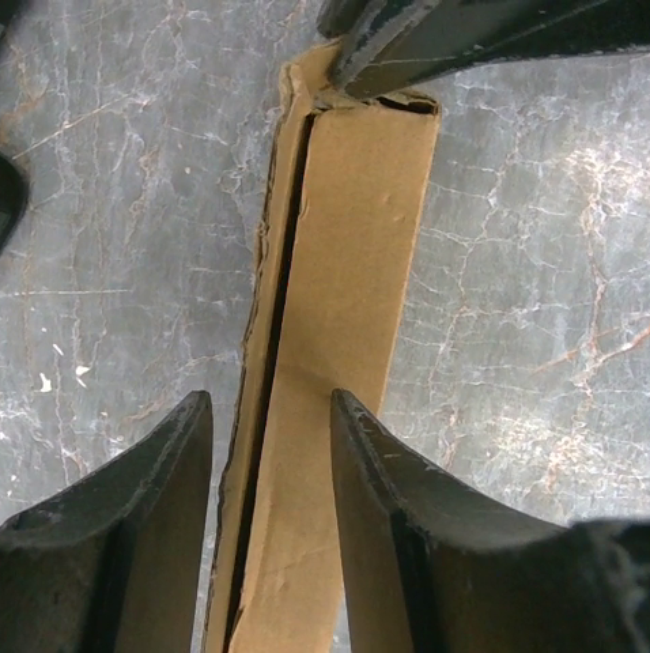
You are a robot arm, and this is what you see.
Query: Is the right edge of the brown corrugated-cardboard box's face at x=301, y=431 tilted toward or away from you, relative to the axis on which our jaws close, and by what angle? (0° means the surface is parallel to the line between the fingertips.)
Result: 3 degrees toward
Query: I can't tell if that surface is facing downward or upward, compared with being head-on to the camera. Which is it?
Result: down
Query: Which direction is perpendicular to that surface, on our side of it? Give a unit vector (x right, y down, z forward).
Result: [0.03, 0.17, -0.99]
